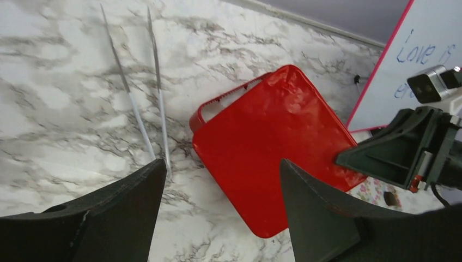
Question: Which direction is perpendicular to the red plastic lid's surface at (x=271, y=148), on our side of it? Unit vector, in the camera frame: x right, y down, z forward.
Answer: x=-0.15, y=0.00, z=-0.99

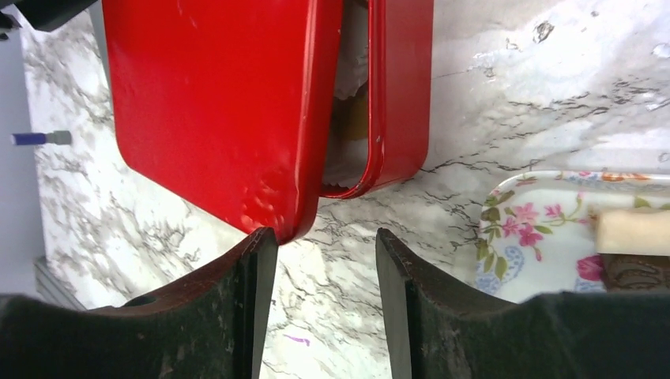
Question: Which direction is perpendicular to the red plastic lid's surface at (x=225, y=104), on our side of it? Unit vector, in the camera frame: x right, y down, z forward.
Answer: x=-0.60, y=0.18, z=-0.78

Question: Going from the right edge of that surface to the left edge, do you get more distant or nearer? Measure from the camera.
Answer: more distant

